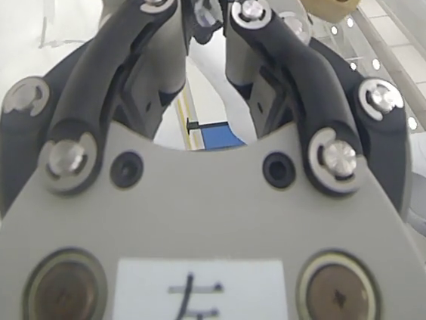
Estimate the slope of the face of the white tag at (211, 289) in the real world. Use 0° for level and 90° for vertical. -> 80 degrees
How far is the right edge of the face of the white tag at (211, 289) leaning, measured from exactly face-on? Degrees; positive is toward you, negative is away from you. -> -4
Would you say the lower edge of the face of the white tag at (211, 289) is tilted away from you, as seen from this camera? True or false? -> False
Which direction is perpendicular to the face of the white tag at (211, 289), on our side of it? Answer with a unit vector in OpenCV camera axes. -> [0.07, -0.41, -0.91]
